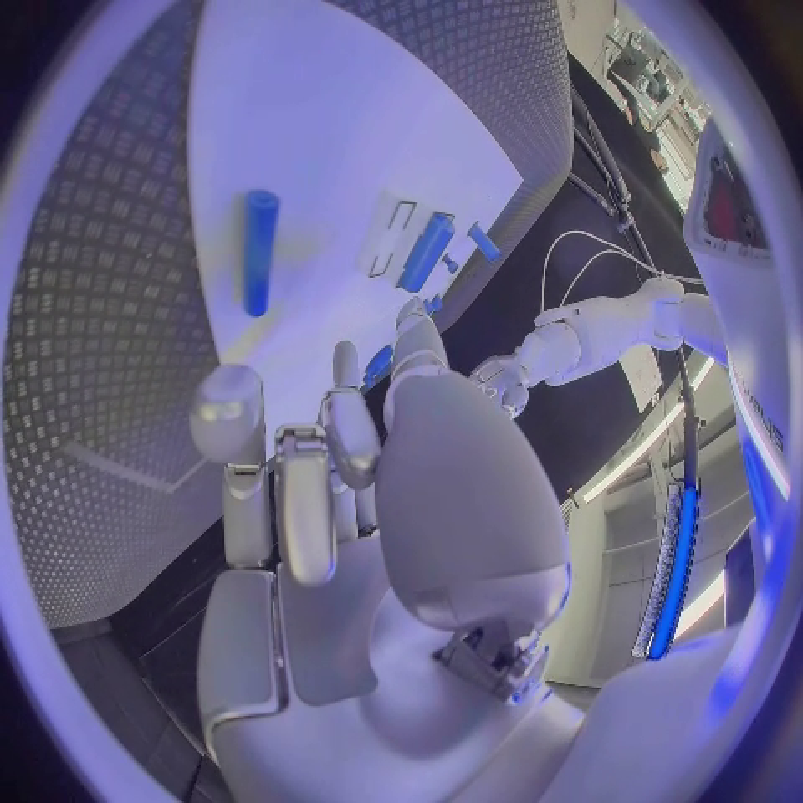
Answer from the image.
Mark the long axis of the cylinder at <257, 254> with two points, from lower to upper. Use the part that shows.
<256, 316> and <263, 189>
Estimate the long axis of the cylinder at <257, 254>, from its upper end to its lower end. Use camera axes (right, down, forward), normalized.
(-0.47, 0.47, 0.75)
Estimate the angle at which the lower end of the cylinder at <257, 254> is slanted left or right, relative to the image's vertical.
Left by 3°
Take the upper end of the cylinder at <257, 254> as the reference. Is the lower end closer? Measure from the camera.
No
